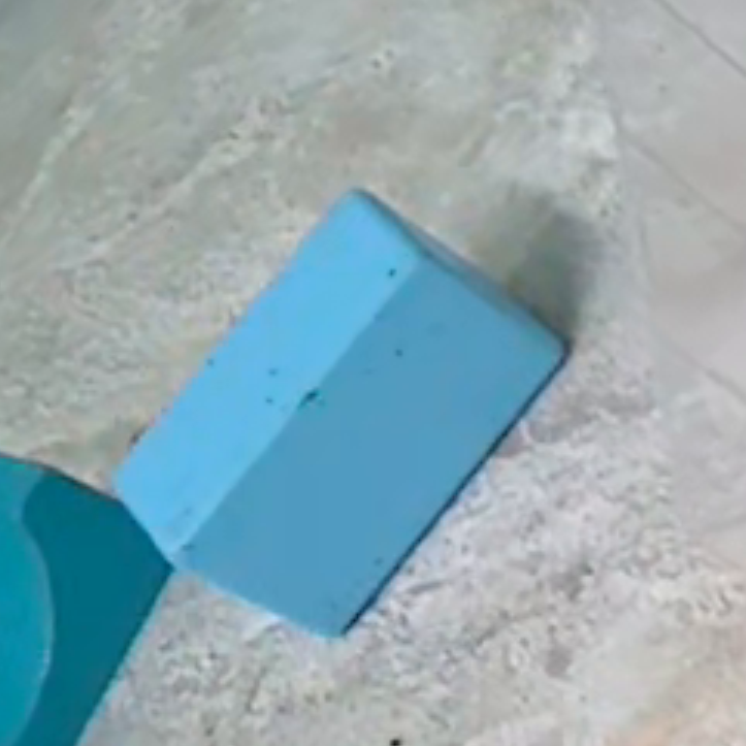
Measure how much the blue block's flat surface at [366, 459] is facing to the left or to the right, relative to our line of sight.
12° left

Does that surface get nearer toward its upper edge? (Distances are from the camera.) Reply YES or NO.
YES

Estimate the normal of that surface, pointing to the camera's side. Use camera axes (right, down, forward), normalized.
x=-0.19, y=0.30, z=-0.93

